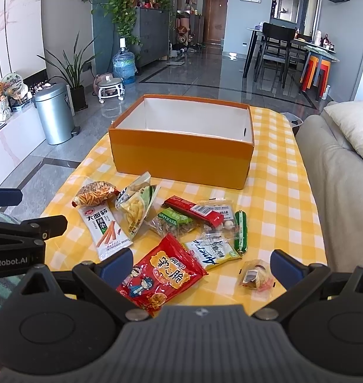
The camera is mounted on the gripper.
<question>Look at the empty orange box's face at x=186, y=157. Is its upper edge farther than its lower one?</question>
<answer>no</answer>
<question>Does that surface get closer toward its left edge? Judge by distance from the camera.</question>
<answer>no</answer>
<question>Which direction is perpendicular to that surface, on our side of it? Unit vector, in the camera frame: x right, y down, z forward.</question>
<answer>x=-0.21, y=0.68, z=-0.71</answer>
